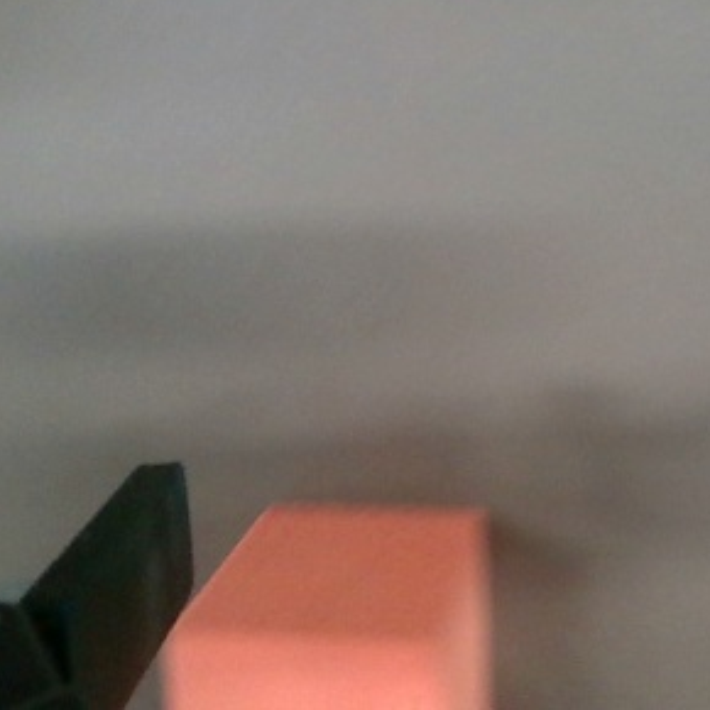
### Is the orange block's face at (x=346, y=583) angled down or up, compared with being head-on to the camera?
up

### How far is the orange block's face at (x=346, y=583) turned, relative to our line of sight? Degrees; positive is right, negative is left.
-4

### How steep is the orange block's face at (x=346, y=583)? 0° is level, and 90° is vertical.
87 degrees

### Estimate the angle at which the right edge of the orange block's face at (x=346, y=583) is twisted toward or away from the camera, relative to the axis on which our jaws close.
2 degrees away

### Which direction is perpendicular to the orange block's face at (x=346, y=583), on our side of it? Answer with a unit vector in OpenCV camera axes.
[-0.01, -0.97, -0.24]

